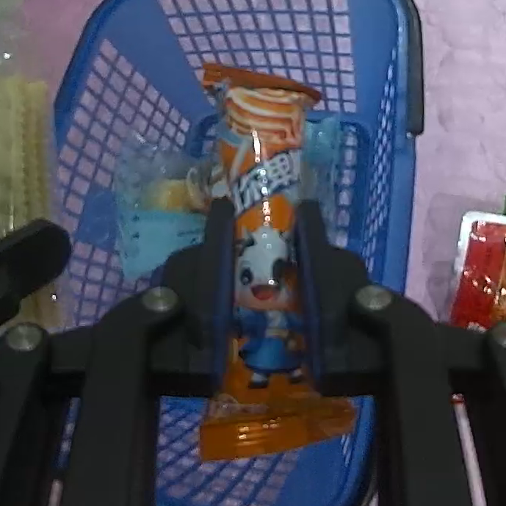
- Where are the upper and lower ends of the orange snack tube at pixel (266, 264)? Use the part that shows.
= (259, 63) and (273, 461)
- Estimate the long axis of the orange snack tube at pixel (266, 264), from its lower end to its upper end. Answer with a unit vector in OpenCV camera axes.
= [-0.02, -0.98, 0.18]
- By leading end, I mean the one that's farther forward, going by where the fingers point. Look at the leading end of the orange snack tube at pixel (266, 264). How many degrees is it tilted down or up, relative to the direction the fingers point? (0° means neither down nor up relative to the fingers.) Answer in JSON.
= {"direction": "up", "degrees": 45}
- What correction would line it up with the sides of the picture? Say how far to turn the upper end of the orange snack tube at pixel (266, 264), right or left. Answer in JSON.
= {"turn": "right", "degrees": 2}
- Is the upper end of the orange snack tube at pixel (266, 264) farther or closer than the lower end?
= farther
